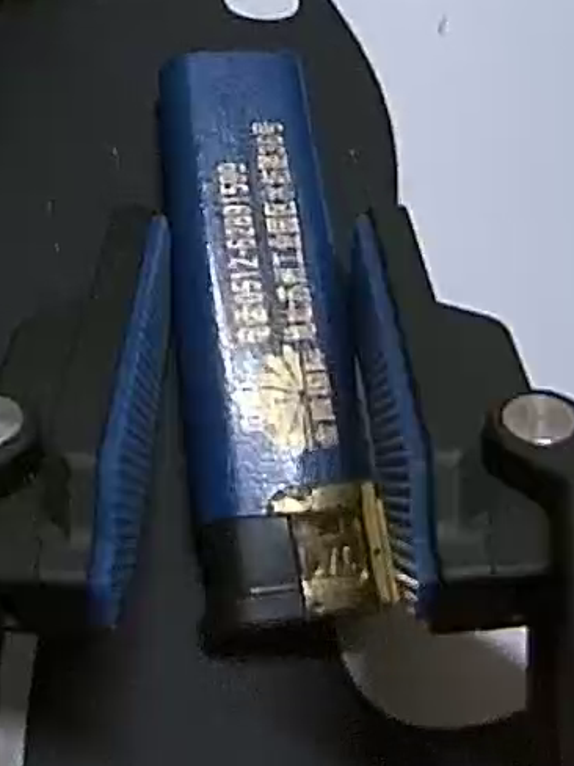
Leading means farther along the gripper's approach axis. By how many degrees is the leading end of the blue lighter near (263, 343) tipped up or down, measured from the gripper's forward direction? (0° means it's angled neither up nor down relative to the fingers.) Up by 37°
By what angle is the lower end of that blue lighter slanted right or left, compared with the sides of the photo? Right by 8°
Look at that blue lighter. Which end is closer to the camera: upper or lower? Lower
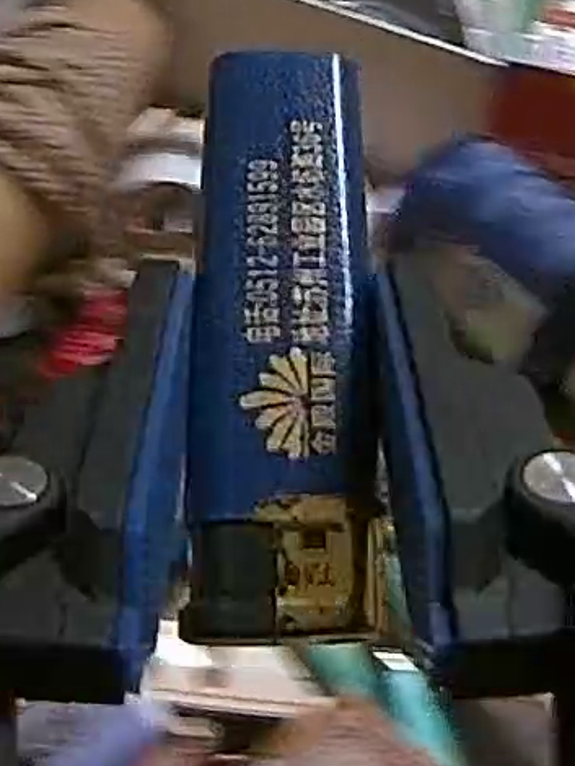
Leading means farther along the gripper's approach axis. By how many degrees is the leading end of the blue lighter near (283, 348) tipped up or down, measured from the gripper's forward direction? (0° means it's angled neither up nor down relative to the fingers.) Up by 37°
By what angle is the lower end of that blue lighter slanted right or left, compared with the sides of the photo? Left by 1°
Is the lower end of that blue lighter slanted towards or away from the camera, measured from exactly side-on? Towards
